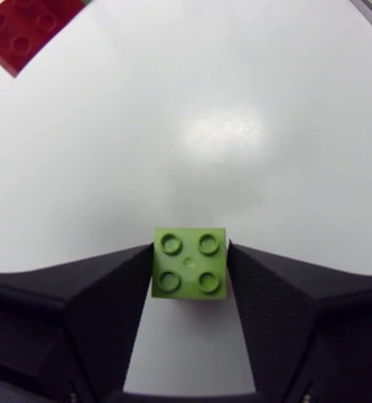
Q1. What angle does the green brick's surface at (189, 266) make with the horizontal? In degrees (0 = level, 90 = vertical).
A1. 12 degrees

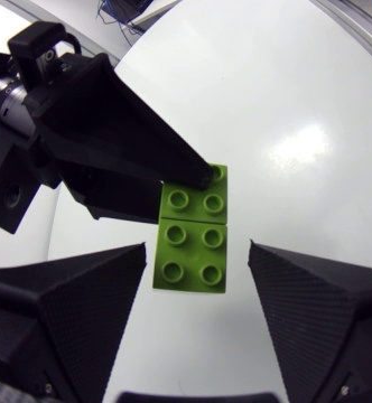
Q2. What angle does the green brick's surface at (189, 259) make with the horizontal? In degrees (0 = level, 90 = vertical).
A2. 45 degrees

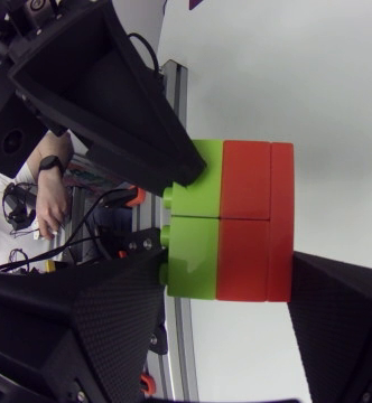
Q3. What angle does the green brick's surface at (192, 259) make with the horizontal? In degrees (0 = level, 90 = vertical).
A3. 39 degrees

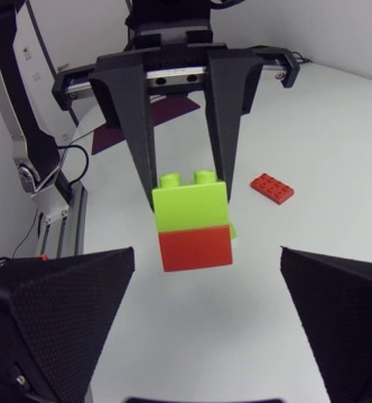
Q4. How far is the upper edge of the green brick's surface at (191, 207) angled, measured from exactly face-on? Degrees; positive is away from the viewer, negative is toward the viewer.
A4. -5

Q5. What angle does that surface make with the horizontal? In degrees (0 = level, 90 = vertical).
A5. 54 degrees

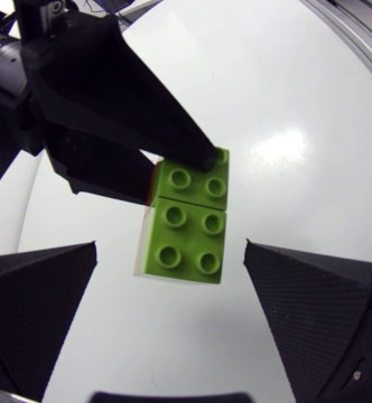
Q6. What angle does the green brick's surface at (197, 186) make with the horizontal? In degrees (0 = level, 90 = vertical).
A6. 50 degrees

